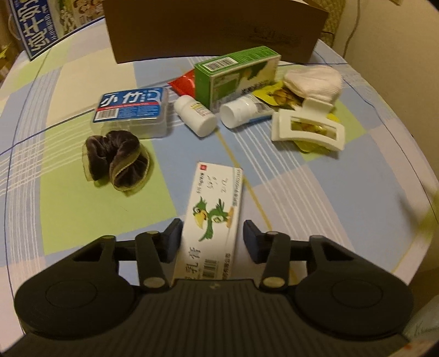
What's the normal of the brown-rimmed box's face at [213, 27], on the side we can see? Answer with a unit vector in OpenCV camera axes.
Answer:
(0.13, 0.91, -0.39)
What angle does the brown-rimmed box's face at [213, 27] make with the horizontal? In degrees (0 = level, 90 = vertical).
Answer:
88 degrees.
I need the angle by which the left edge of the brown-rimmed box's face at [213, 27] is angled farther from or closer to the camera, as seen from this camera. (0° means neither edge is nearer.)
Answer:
7 degrees closer.
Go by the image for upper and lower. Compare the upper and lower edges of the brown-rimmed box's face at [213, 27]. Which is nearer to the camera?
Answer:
Upper.
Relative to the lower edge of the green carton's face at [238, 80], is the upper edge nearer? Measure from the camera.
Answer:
Yes.
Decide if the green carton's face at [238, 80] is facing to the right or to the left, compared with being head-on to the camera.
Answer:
Right.
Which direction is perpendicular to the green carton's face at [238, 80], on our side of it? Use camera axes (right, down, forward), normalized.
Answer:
(0.63, 0.69, -0.36)
